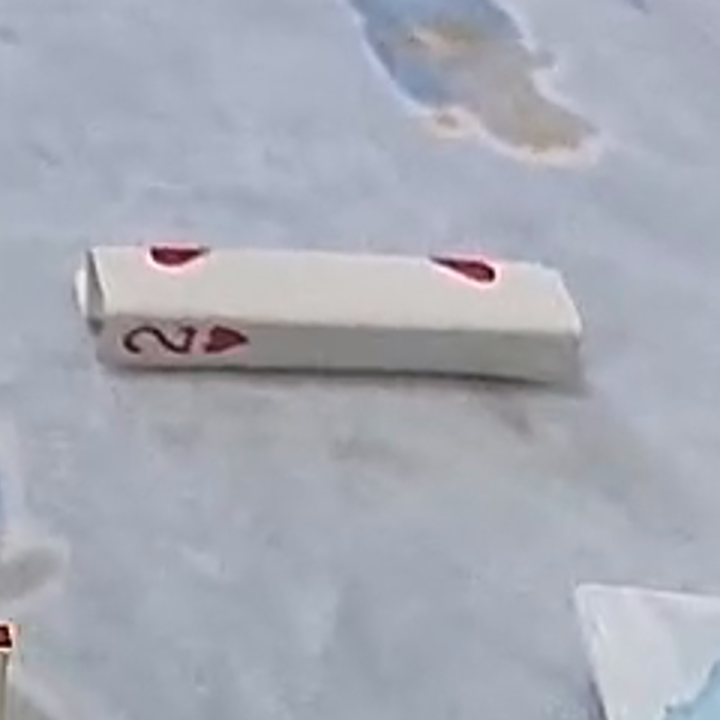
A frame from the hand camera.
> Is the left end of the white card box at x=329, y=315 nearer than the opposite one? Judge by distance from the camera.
Yes.
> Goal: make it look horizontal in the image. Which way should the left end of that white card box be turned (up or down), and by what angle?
Turn it 3 deg down.
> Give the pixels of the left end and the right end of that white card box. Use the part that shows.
x=76, y=305 and x=581, y=331
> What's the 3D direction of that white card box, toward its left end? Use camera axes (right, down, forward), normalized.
[-0.92, -0.03, -0.40]
